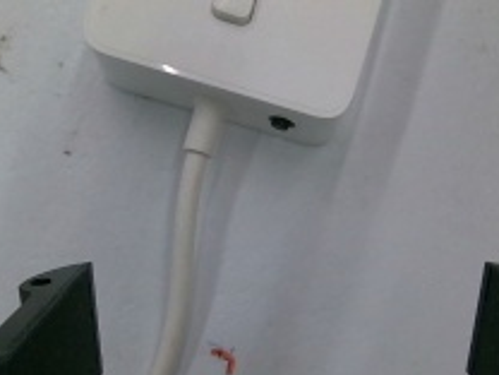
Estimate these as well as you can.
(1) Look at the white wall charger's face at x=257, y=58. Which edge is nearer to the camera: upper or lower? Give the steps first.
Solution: Normal (right, down, forward): x=0.03, y=-0.18, z=-0.98
Result: the lower edge
